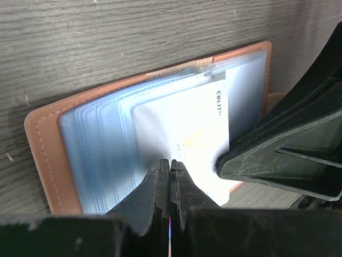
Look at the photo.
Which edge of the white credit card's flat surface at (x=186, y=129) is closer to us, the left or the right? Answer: The left edge.
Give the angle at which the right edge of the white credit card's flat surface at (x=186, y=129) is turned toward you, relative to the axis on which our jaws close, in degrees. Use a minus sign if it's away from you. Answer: -33
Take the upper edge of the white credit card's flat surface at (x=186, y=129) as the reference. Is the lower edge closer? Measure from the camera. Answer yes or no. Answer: No.
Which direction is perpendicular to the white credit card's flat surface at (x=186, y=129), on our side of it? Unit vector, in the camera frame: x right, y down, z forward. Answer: x=0.55, y=0.30, z=-0.78
